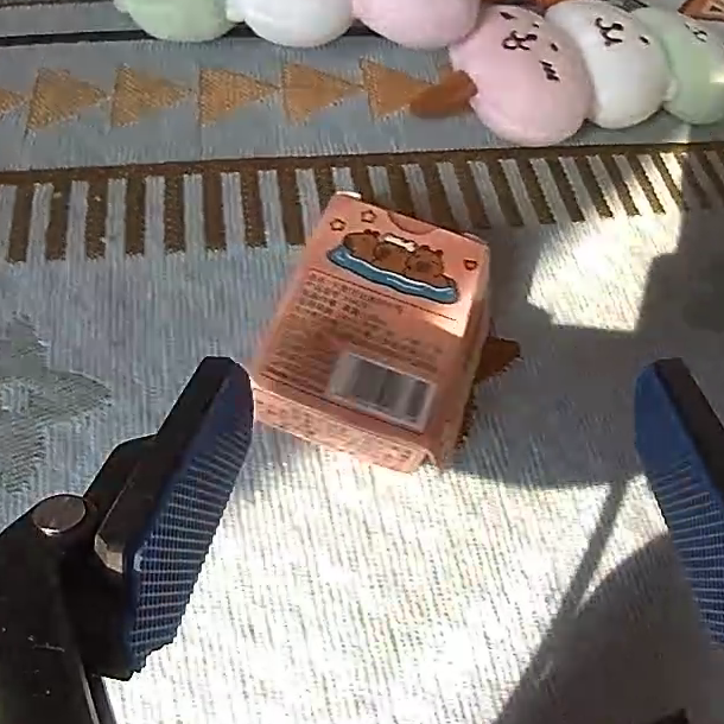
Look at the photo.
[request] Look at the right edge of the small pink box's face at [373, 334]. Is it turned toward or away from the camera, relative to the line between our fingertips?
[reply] away from the camera
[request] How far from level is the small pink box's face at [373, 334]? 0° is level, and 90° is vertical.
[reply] 1 deg
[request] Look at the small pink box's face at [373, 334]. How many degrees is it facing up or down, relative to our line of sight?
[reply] up by 28 deg
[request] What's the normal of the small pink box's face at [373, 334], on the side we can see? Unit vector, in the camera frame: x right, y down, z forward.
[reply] x=0.14, y=-0.43, z=-0.89
